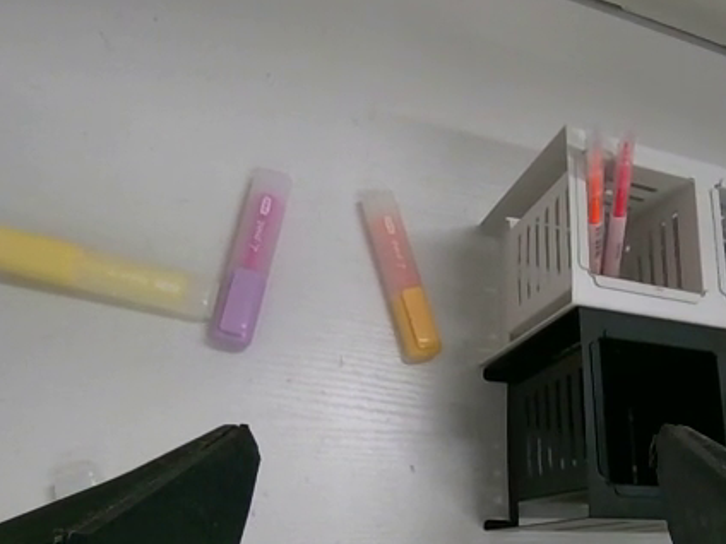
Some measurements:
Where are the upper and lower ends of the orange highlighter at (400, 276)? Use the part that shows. (372, 190) and (427, 360)
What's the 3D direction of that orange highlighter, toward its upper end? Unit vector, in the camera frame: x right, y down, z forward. [-0.27, -0.89, 0.38]
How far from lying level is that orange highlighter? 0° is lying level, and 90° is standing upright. 3 deg
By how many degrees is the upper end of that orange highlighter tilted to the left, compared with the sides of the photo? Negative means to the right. 18
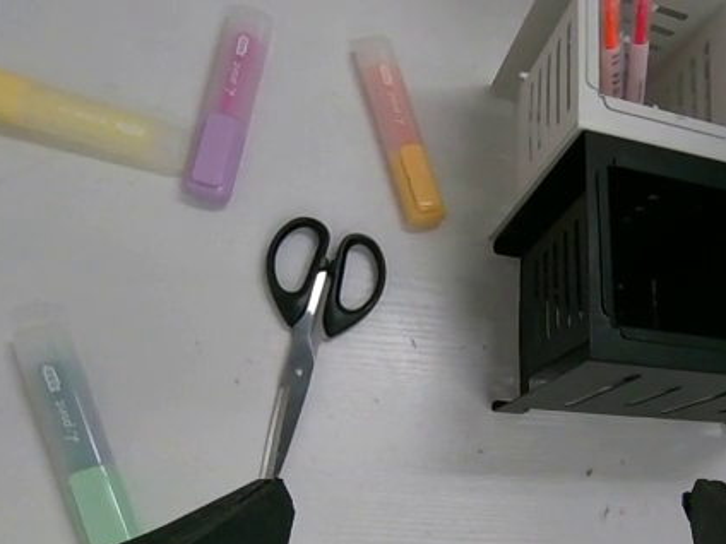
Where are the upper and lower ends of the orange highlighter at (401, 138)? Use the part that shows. (369, 37) and (429, 229)
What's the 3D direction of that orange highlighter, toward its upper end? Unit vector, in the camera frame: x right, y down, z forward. [-0.25, -0.90, 0.35]
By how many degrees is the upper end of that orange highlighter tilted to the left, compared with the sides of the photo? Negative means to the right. 17
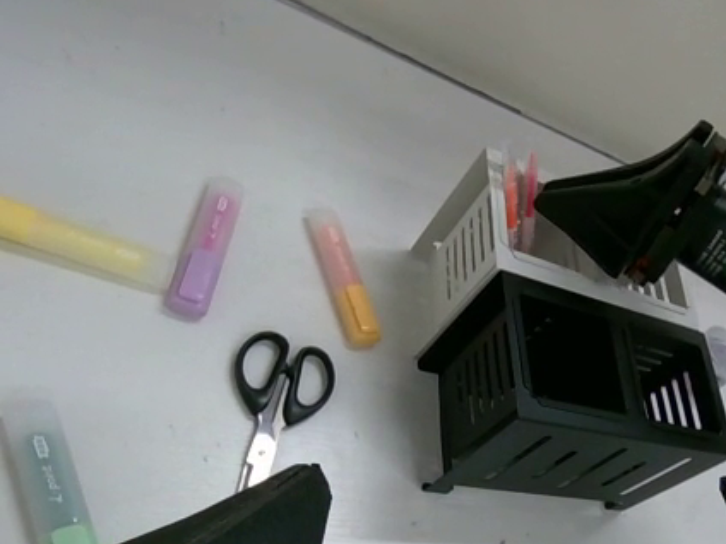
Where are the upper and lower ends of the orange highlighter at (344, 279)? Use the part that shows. (316, 208) and (370, 346)
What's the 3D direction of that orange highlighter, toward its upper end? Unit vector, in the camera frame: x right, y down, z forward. [-0.30, -0.80, 0.53]
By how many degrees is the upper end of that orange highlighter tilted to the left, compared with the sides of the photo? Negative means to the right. 21
